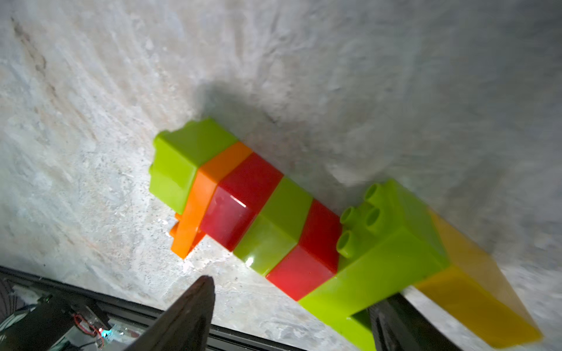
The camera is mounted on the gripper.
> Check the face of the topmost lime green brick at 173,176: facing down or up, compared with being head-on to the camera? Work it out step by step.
Normal (right, down, forward): x=-0.37, y=0.39, z=-0.84
Result: Down.
